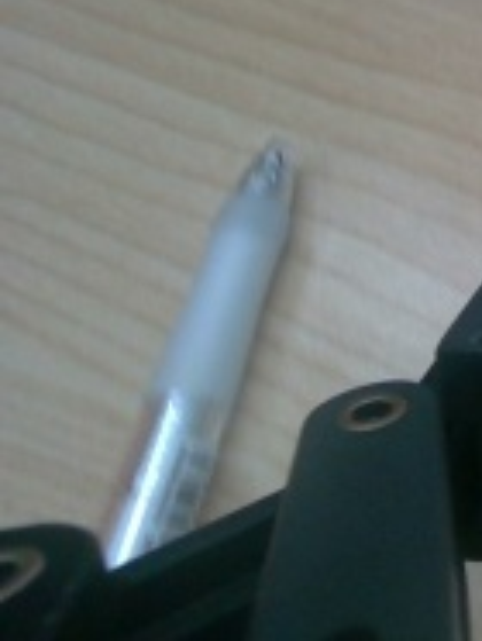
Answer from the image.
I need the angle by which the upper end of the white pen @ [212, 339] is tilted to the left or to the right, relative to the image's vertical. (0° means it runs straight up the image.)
right by 19 deg
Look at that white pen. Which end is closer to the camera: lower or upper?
lower
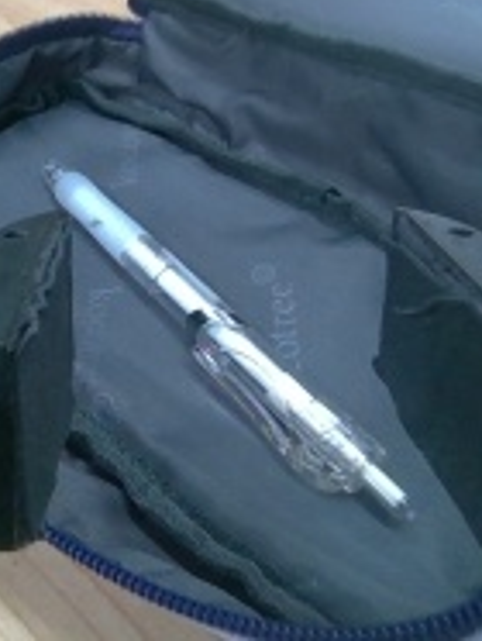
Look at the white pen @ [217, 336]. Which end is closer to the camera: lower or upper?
lower
